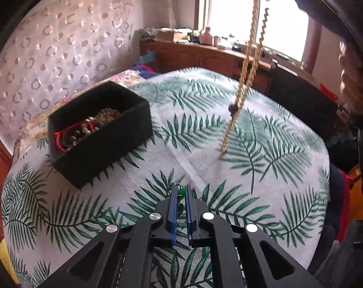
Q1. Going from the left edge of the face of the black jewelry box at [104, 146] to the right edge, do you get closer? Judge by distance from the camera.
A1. No.

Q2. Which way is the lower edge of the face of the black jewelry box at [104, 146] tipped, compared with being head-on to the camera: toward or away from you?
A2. Away.

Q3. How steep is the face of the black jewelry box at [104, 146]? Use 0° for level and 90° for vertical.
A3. 90°.

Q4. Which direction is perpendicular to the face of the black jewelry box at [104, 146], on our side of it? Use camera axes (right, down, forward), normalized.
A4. (0.72, 0.54, -0.44)

